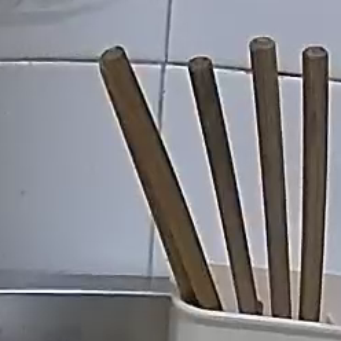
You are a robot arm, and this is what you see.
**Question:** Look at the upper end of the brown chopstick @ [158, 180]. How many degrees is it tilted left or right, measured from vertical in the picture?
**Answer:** 20 degrees left.

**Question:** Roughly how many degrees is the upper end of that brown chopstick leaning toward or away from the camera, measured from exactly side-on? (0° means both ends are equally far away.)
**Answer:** 32 degrees toward the camera.

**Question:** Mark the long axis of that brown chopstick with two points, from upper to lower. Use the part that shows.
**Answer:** [109, 48] and [205, 315]

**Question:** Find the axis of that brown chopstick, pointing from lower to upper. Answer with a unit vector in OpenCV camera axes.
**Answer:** x=-0.27, y=-0.82, z=-0.51

